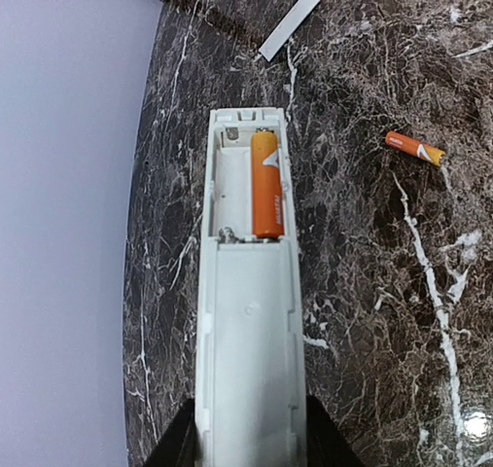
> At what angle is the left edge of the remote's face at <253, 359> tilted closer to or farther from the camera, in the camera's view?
Farther by 2 deg.
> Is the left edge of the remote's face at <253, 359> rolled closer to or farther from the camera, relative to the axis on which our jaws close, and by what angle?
Farther by 3 deg.
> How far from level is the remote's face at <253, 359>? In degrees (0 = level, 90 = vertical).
47 deg.
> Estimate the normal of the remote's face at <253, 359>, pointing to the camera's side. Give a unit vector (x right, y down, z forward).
[-0.06, -0.45, -0.89]
